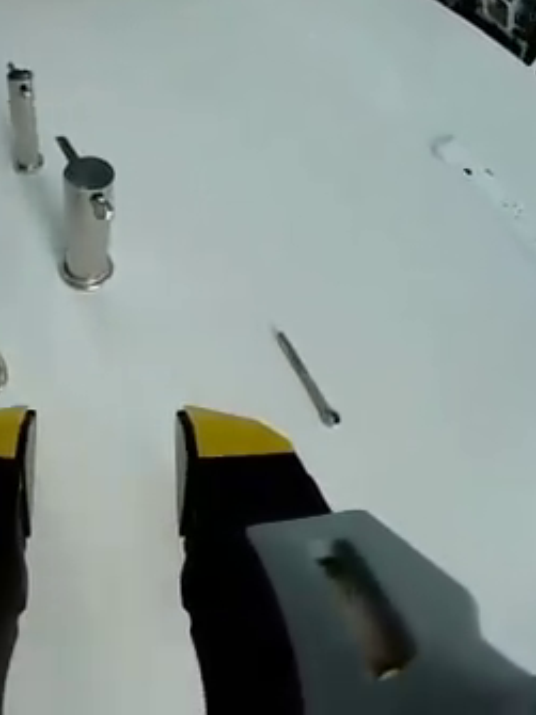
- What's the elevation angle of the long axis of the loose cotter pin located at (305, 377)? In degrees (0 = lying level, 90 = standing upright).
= 0 degrees.
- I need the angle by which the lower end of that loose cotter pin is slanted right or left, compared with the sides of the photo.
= 32 degrees right.
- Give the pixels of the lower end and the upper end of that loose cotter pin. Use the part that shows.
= (335, 427) and (273, 327)
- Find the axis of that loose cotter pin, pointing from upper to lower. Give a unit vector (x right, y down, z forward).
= [0.52, 0.82, -0.21]
